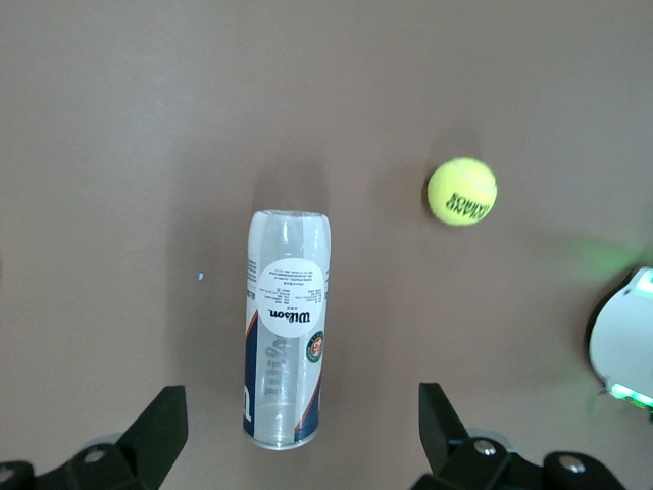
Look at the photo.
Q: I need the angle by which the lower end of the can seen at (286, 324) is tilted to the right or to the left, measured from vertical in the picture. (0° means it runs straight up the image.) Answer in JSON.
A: {"direction": "left", "degrees": 3}
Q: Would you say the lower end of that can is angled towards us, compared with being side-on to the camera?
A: No.
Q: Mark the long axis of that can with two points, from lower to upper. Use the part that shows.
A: (278, 449) and (292, 211)
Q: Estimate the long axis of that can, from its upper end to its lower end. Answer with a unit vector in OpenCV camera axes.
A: x=-0.07, y=0.99, z=0.13
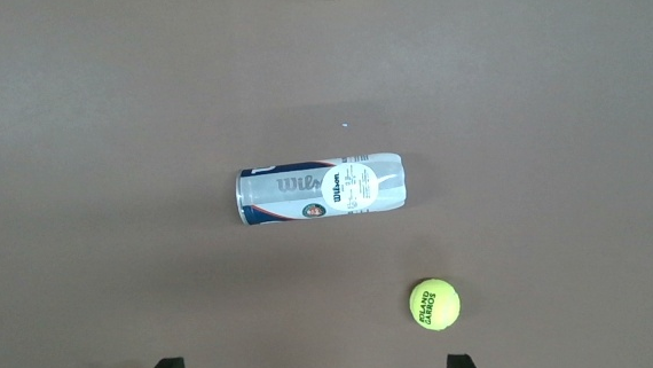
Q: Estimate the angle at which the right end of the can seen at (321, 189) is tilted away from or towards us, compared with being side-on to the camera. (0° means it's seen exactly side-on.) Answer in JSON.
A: {"direction": "towards", "degrees": 3}
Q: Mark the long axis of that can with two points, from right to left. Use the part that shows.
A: (405, 180) and (236, 199)
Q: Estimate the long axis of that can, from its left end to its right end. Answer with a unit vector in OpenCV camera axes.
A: x=0.99, y=-0.12, z=-0.03
